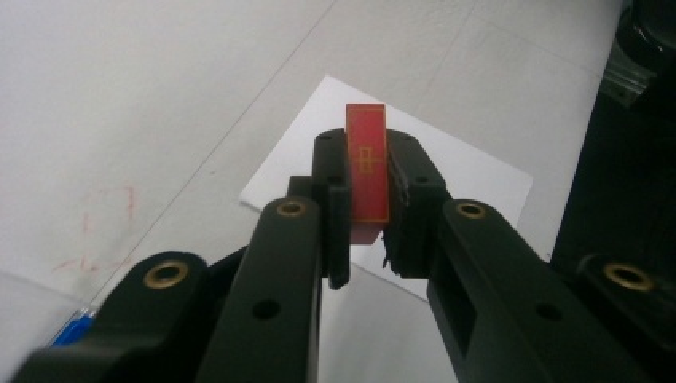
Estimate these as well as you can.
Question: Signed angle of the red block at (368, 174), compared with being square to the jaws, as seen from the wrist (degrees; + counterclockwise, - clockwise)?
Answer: 1

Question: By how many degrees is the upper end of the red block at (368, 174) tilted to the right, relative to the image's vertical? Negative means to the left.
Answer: -2

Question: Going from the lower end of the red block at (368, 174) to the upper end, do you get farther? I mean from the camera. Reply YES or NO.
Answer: YES

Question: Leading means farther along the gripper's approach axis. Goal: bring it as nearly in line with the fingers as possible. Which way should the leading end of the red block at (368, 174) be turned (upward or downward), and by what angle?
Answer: turn it 59 degrees down

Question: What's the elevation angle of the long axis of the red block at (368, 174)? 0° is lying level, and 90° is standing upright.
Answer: 9 degrees

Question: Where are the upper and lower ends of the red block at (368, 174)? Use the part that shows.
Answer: (366, 104) and (371, 243)

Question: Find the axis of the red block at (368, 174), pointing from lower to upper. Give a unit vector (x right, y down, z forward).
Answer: [-0.01, -0.97, 0.23]

